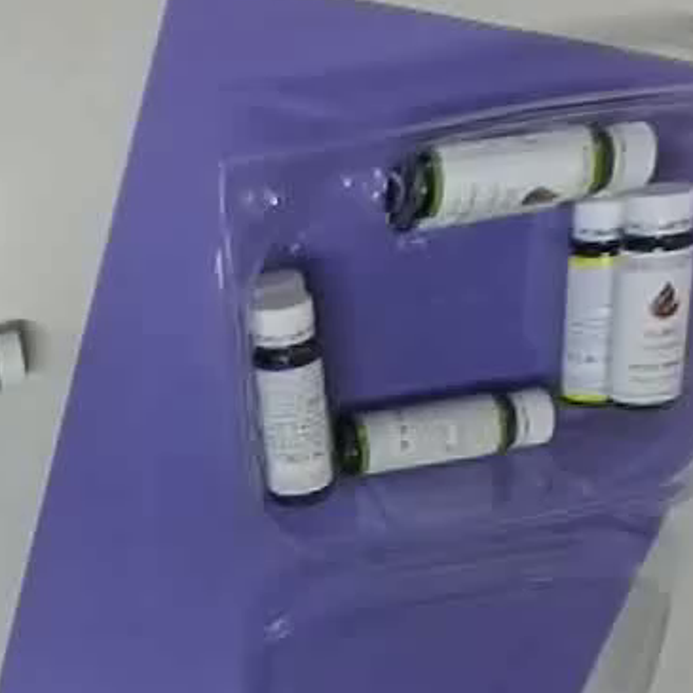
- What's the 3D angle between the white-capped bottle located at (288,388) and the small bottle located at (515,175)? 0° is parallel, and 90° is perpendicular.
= 87 degrees
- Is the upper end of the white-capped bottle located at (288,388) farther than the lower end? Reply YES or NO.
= NO
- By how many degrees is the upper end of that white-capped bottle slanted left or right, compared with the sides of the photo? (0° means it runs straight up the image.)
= 6 degrees left
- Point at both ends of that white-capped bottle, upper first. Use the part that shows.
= (275,270) and (301,503)
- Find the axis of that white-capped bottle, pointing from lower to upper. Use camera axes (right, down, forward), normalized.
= x=-0.12, y=-0.95, z=-0.28
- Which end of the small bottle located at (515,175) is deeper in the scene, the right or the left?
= the right end
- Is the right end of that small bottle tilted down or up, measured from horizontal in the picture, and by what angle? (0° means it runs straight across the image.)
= 11 degrees up
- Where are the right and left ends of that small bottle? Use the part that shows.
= (656,149) and (385,199)
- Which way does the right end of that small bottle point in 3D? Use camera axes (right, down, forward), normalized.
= x=0.95, y=-0.14, z=0.28
